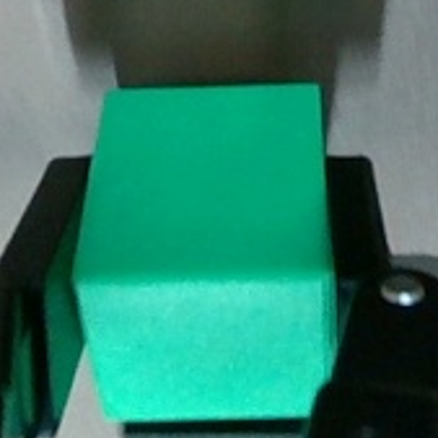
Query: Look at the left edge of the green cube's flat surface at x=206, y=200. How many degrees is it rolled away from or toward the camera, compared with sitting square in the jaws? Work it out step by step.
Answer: Normal (right, down, forward): x=-0.03, y=-0.66, z=-0.75
Line between the fingertips: x=1.00, y=-0.01, z=-0.05
Result: Toward by 1 degree
